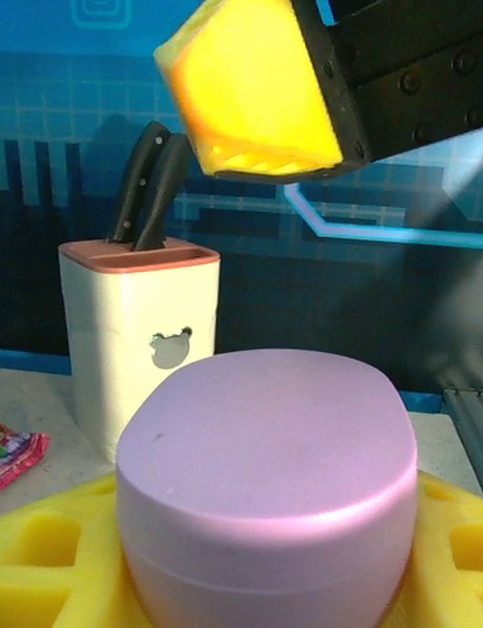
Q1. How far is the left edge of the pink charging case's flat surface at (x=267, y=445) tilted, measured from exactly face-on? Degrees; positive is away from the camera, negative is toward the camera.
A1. 1

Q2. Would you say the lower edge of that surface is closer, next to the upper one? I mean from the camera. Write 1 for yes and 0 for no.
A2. 1

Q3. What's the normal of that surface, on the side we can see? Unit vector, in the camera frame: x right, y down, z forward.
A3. (-0.02, -0.95, -0.32)

